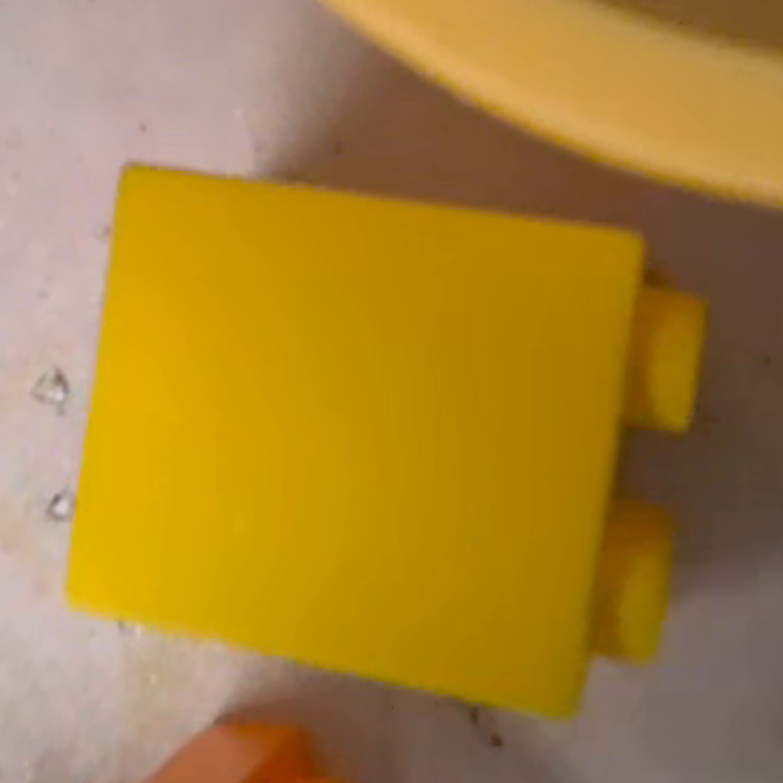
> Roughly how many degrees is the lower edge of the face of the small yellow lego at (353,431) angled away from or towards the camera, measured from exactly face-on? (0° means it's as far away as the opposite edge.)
4° away
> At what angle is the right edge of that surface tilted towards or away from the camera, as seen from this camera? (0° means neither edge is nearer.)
13° towards
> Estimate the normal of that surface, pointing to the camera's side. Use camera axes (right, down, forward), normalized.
[-0.20, 0.04, -0.98]
